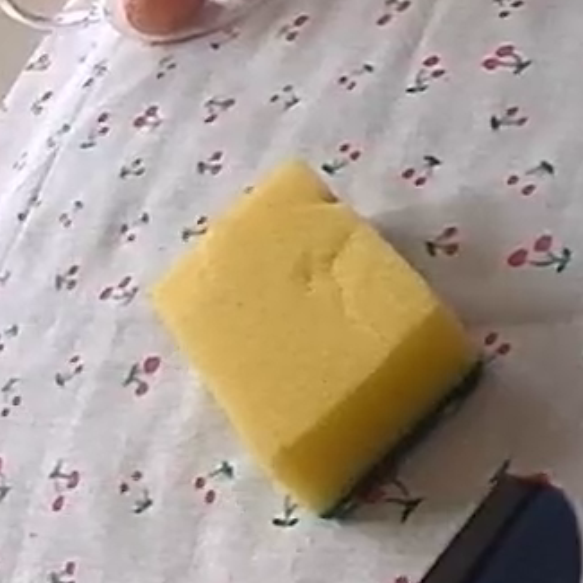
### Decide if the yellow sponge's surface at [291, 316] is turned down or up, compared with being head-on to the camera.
Up

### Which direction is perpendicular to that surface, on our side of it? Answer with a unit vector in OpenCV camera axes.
x=-0.45, y=-0.60, z=-0.66

